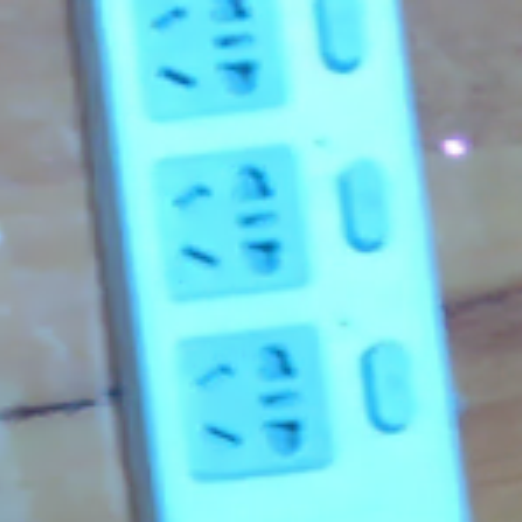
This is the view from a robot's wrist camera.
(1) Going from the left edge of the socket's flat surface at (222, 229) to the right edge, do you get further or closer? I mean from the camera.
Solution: Further
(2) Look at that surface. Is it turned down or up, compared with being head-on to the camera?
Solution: Up
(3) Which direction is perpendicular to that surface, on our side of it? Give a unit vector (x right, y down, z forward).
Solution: (0.23, -0.24, -0.94)
